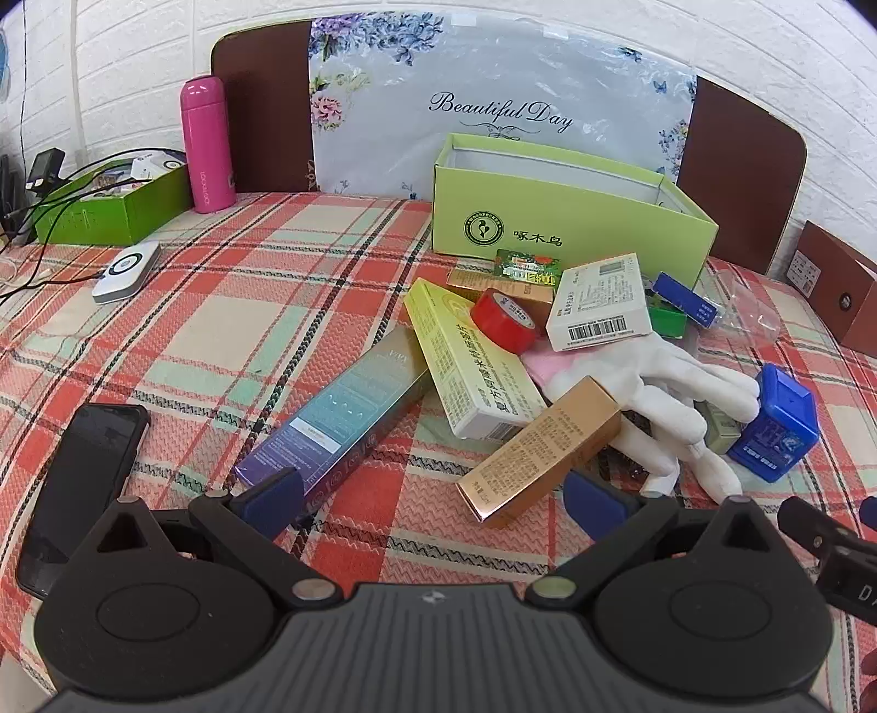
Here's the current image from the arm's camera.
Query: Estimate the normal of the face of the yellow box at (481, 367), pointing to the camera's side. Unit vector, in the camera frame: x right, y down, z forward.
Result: (0.55, -0.71, -0.44)
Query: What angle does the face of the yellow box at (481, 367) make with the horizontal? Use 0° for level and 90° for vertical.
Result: 31°
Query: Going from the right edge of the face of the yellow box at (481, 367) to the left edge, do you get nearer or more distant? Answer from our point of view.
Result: nearer
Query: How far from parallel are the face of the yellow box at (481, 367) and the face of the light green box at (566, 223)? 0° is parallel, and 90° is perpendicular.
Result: 77°
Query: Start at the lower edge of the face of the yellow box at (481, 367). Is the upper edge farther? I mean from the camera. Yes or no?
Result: yes
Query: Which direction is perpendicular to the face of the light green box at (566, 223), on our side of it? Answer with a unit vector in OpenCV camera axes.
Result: (-0.13, 0.68, -0.73)
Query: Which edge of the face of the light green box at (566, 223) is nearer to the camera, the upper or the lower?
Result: upper
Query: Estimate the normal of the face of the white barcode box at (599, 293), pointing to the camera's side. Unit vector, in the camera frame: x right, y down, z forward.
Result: (-0.40, -0.84, -0.36)
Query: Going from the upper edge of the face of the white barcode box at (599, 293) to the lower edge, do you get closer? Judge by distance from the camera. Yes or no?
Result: yes
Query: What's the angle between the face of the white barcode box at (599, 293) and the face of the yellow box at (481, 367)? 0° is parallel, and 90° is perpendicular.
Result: 58°
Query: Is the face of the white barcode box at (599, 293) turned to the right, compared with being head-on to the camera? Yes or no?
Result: no
